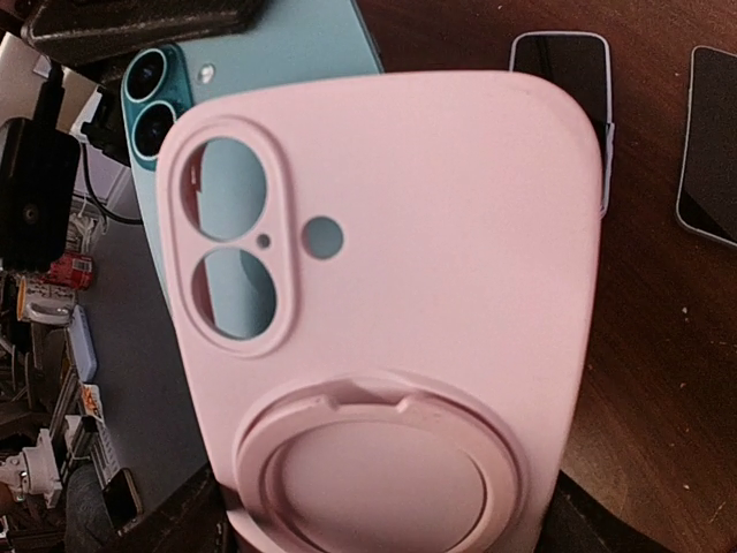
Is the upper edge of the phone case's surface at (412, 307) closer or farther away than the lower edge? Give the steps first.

Normal (right, down, forward): [-0.14, 0.21, -0.97]
Result: closer

